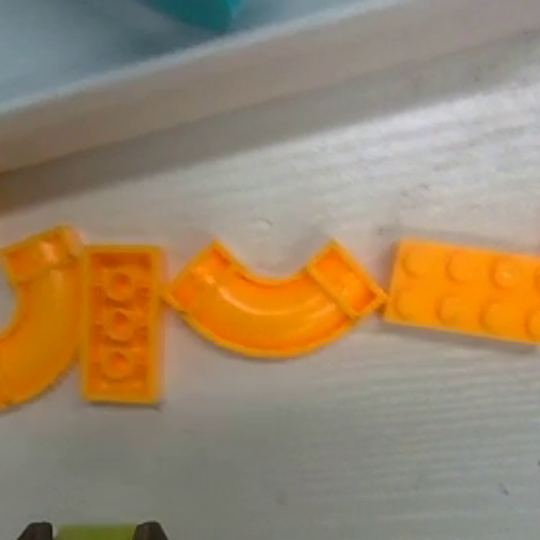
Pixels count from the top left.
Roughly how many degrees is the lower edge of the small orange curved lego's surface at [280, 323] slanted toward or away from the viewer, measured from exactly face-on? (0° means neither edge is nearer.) 6° away
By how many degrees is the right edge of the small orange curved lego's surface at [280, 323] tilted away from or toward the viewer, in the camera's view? 2° toward
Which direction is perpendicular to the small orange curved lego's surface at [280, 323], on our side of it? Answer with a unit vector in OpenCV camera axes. [-0.04, 0.03, -1.00]
